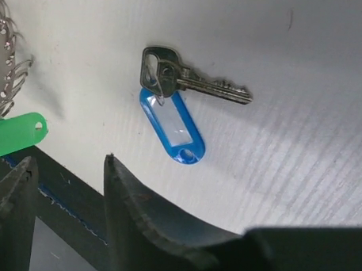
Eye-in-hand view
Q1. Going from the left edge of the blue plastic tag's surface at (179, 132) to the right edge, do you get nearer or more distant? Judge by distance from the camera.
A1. nearer

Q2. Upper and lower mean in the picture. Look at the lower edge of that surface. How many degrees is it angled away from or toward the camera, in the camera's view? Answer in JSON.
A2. {"direction": "away", "degrees": 33}

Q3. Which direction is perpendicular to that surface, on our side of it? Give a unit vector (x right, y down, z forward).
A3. (-0.44, 0.49, -0.75)

